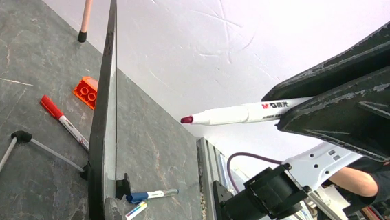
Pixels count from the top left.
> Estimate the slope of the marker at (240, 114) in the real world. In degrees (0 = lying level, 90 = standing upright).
38°
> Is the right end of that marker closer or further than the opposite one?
further
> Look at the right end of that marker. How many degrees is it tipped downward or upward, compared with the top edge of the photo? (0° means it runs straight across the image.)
8° upward
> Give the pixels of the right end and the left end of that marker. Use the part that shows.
(311, 104) and (180, 122)
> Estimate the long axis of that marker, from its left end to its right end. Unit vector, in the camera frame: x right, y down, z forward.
x=0.90, y=-0.10, z=0.42
